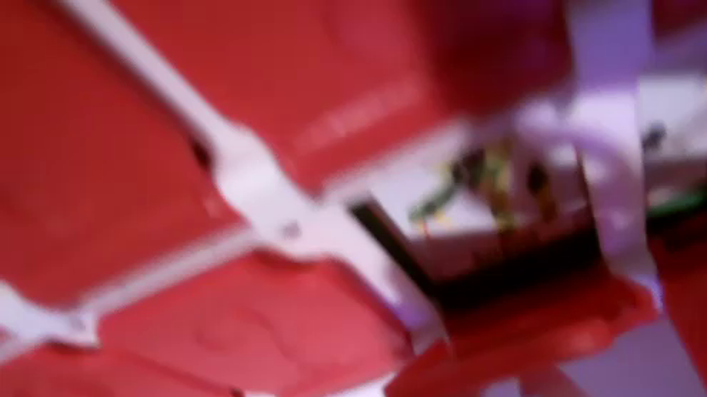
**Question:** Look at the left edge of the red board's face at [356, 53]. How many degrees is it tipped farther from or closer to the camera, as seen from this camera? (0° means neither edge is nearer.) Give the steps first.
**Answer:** Normal (right, down, forward): x=0.07, y=0.68, z=-0.73
Result: Closer to the camera by 4 deg.

